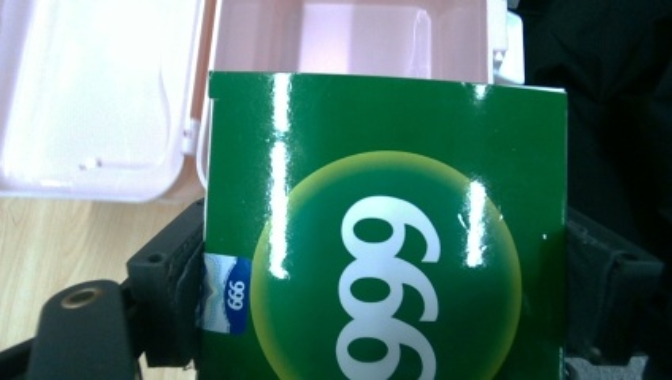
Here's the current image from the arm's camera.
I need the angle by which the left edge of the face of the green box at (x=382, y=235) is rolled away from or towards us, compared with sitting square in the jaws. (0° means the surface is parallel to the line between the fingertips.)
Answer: Away from us by 1 degree
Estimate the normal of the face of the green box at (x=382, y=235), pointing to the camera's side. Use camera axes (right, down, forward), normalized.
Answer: x=-0.01, y=-0.03, z=-1.00
